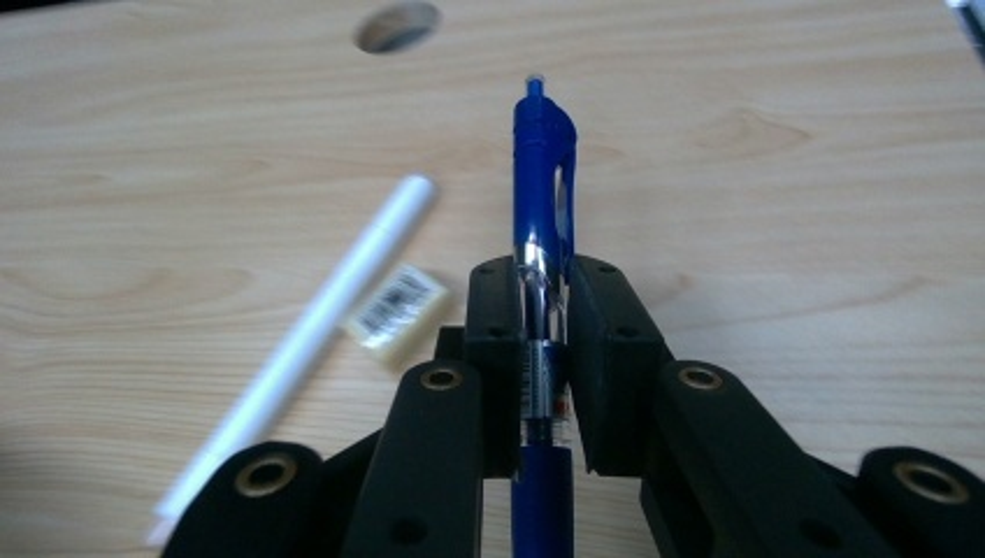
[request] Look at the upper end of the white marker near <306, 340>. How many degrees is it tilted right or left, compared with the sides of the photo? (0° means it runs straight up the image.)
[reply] 37 degrees right
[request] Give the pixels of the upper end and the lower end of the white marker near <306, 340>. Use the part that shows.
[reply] <428, 179> and <150, 544>
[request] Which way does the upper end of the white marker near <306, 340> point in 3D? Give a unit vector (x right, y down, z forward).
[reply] x=0.49, y=-0.78, z=0.39
